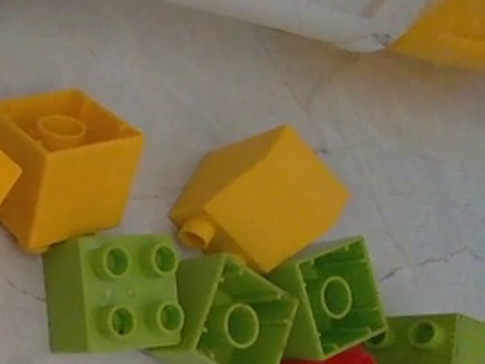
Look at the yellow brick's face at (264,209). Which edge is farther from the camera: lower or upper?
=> The lower edge
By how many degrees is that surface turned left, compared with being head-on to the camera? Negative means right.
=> -15
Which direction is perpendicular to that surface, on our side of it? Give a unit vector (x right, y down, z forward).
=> (0.22, 0.32, -0.92)
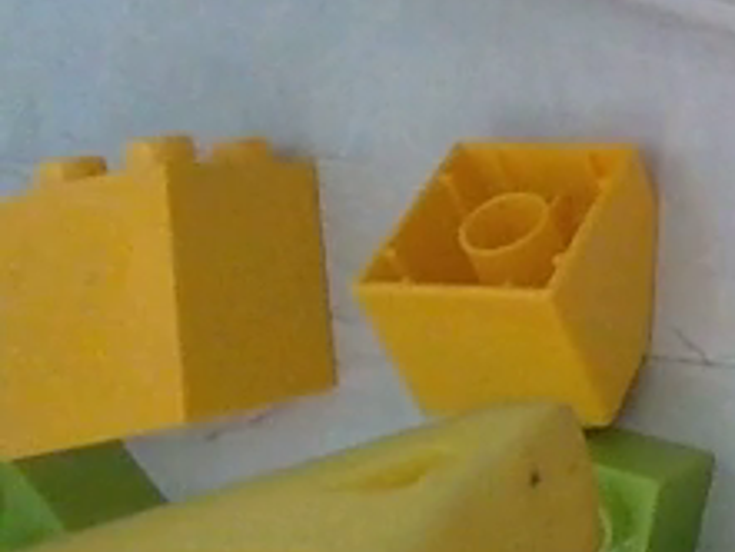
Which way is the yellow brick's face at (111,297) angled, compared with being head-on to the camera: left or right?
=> Left
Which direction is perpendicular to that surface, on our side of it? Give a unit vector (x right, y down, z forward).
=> (-0.62, 0.05, -0.78)
